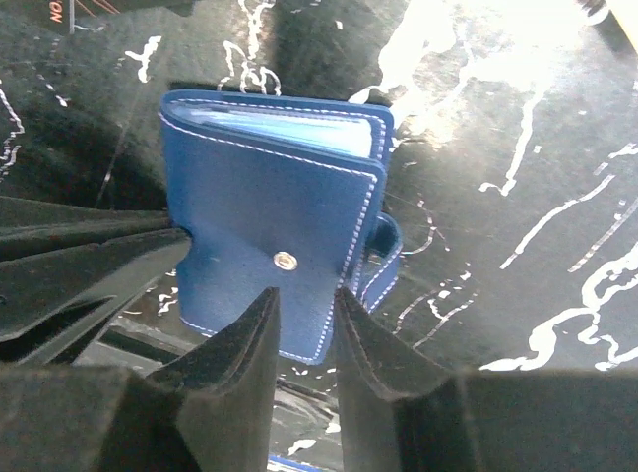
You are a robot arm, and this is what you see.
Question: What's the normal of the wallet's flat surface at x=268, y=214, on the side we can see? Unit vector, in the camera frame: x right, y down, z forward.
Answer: [-0.20, 0.60, -0.78]

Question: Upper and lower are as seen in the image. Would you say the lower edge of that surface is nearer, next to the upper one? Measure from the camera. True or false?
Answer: false

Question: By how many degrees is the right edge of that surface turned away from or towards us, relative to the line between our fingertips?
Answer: 13 deg towards us

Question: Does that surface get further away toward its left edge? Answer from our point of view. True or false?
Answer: true

